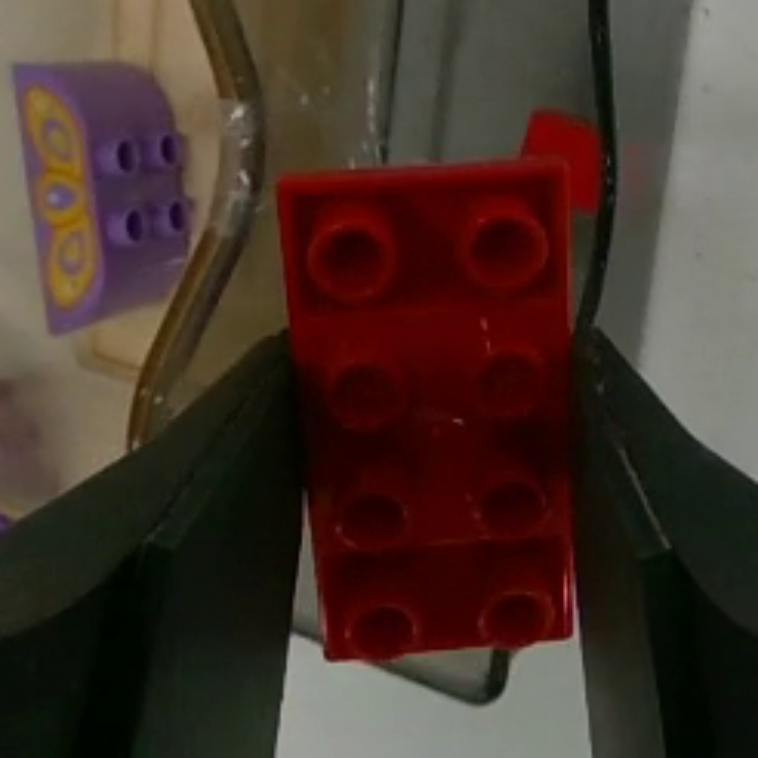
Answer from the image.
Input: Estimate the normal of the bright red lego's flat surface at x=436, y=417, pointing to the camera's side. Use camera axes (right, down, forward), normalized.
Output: [-0.06, 0.37, -0.93]
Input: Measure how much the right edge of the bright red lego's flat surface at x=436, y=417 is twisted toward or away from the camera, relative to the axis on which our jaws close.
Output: Away from the camera by 1°
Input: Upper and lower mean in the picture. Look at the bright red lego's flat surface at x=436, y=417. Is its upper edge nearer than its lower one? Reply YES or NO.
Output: YES
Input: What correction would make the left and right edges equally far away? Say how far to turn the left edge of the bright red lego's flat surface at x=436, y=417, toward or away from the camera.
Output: Turn it toward the camera by 1°
